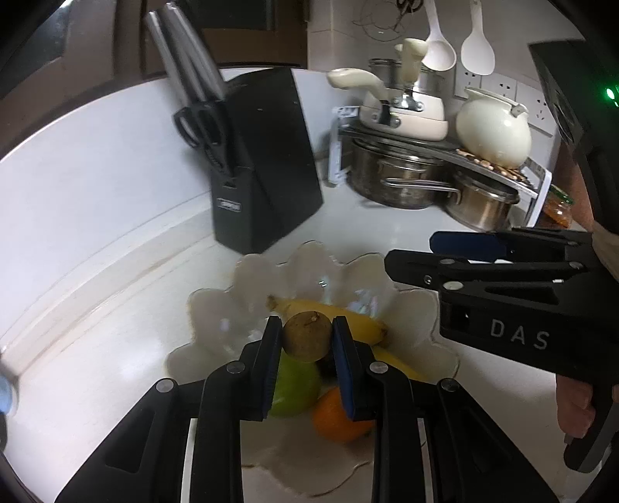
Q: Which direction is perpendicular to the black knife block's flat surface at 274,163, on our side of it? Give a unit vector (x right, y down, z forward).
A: (0.82, 0.38, -0.44)
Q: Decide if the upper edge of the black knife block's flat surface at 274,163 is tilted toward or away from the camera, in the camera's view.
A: toward
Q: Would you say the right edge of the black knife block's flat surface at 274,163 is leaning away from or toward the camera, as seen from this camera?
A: away
